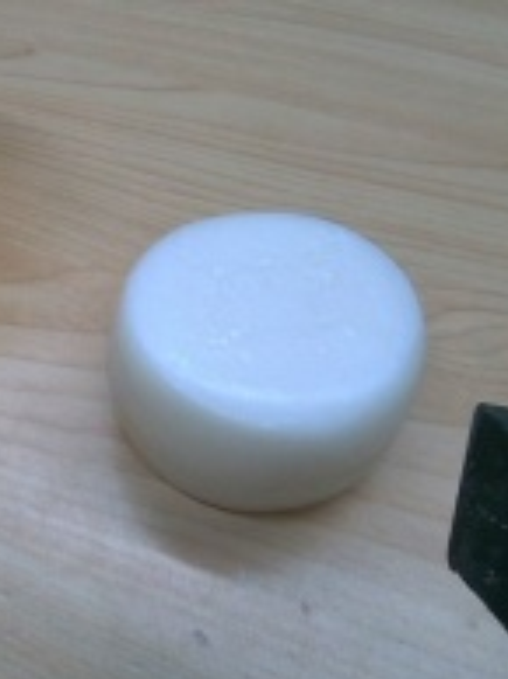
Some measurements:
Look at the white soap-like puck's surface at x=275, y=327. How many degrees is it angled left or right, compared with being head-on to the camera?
right by 12 degrees

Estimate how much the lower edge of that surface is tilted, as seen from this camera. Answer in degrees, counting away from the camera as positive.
-40

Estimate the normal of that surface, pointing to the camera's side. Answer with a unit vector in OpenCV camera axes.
(0.14, -0.63, -0.77)

